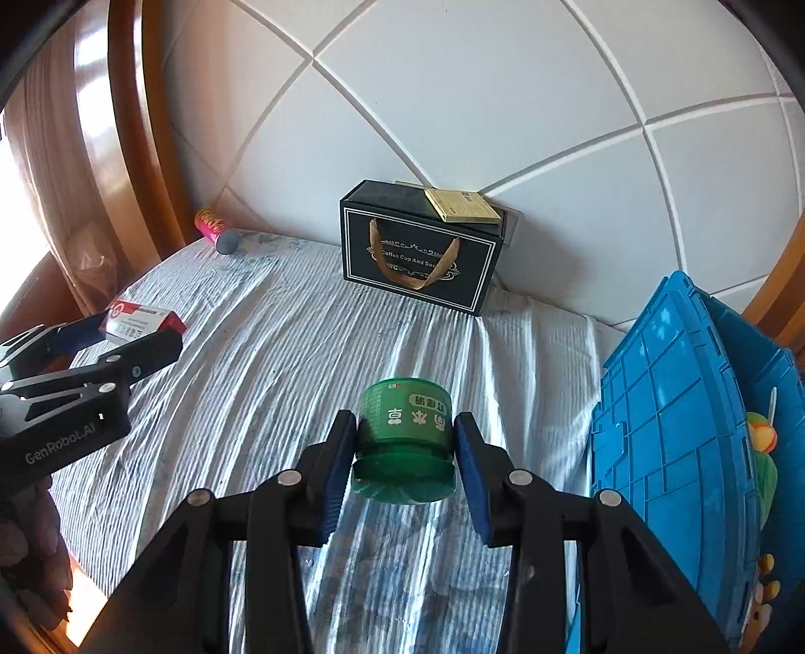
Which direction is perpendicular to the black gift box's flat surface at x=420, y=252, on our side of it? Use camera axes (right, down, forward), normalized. x=-0.31, y=0.71, z=-0.64
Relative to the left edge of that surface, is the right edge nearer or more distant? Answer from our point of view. Nearer
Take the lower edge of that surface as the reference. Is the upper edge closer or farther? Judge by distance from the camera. Closer
